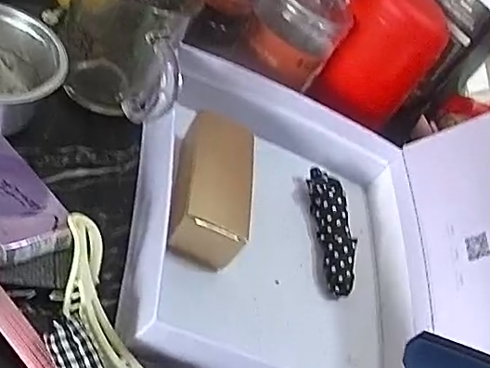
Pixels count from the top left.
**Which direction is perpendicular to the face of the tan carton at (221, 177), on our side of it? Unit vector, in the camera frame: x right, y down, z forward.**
(0.49, -0.58, -0.65)

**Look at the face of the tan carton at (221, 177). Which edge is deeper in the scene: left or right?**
right

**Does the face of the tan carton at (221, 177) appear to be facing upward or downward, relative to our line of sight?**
up

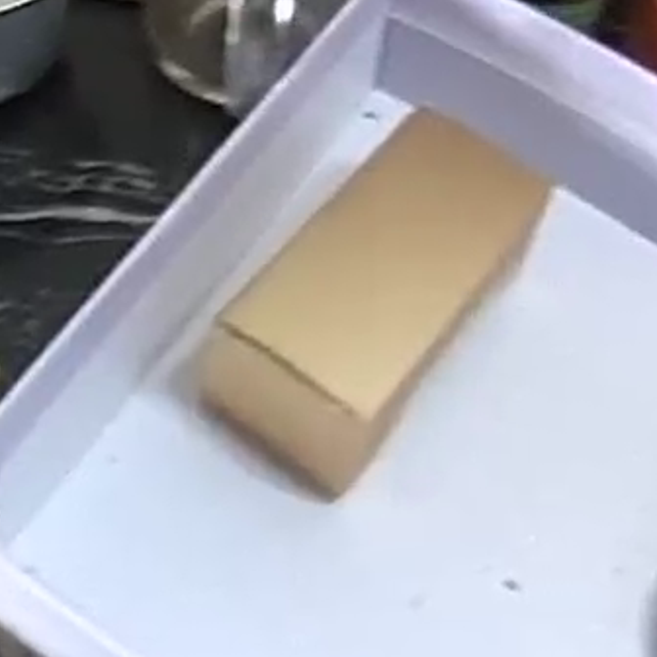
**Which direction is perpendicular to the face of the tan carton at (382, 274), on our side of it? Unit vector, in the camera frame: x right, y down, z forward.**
(0.16, -0.58, -0.80)

